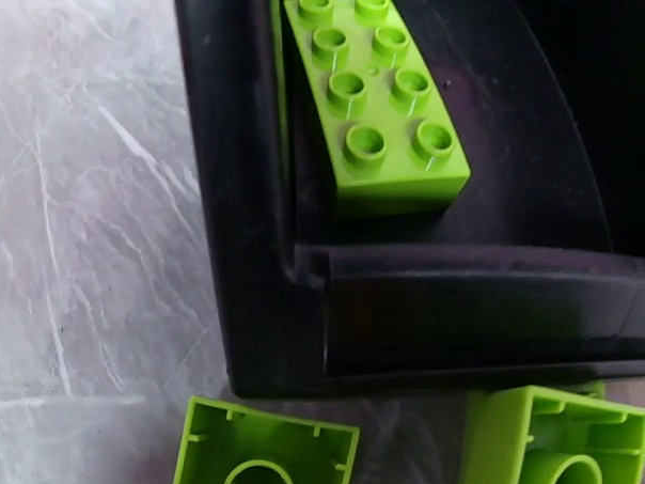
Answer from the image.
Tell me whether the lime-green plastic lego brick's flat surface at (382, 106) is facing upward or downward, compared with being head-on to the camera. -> Up.
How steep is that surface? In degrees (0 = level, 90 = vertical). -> 1 deg.
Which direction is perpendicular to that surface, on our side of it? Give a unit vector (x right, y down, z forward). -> x=0.05, y=-0.34, z=-0.94
